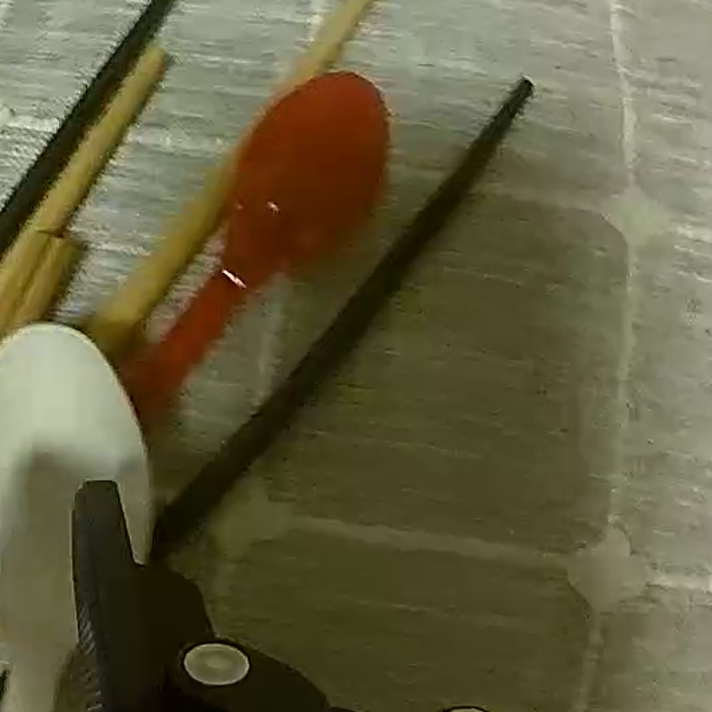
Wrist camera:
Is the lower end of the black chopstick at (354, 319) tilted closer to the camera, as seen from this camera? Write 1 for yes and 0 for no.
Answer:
1
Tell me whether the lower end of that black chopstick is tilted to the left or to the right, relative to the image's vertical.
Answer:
to the left
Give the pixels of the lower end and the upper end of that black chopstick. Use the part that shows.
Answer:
(157, 545) and (531, 81)
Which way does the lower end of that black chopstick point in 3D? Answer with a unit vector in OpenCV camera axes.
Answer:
[-0.62, 0.75, -0.25]
